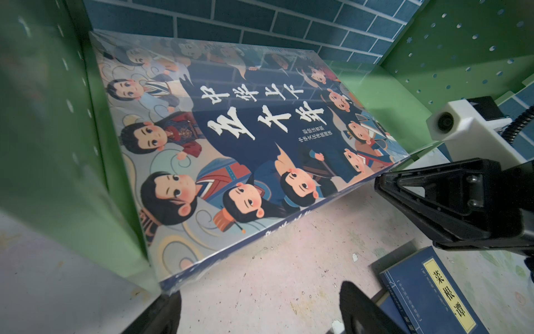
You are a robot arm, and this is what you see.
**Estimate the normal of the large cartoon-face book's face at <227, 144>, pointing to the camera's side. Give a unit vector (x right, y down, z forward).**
(0.30, -0.62, -0.73)

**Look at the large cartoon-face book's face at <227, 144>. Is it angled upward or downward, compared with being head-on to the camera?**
upward

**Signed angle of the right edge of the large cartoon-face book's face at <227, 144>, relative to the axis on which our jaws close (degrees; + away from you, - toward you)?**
15

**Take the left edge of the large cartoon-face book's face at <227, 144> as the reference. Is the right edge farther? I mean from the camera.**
yes

